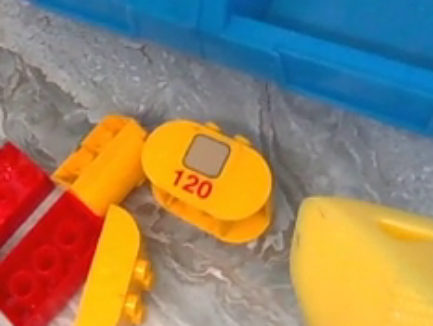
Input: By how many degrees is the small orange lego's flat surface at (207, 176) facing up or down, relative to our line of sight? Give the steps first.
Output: Normal (right, down, forward): x=-0.08, y=-0.42, z=-0.91
Result: 24° up
